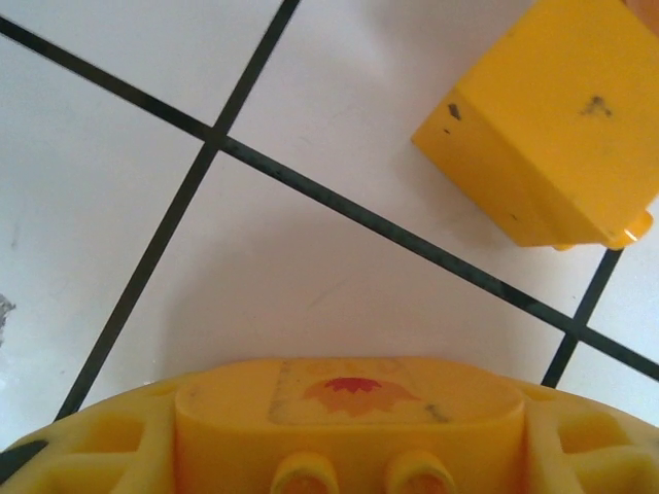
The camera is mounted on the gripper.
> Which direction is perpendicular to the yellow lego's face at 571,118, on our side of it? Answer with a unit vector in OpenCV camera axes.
(0.01, -0.01, -1.00)
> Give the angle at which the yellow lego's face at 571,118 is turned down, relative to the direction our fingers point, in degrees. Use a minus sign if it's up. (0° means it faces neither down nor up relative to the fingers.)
-26
